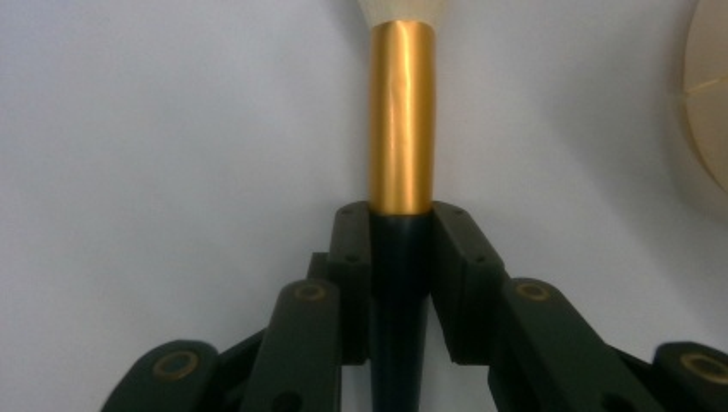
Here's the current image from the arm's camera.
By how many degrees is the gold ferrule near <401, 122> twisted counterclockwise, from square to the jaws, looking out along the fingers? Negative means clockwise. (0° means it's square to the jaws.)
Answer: 1
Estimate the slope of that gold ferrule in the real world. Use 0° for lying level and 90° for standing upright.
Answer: 3 degrees
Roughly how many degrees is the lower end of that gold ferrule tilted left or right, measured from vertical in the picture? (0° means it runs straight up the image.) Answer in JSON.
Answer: {"direction": "none", "degrees": 0}
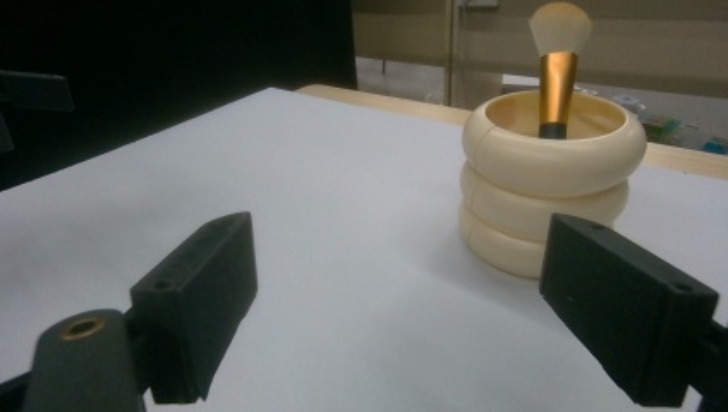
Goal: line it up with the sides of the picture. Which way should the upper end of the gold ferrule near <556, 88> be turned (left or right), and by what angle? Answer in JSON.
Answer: {"turn": "left", "degrees": 6}
